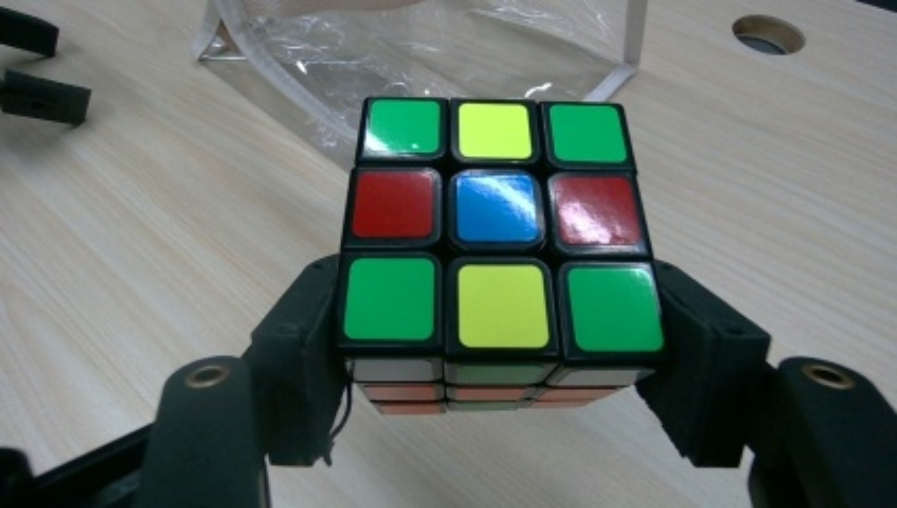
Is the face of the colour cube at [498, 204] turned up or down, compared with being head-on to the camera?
Up.
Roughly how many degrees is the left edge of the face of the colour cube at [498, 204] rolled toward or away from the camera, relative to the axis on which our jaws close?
1° toward the camera.
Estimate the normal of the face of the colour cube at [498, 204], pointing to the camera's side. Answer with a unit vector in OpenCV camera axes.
[0.02, -0.45, -0.89]
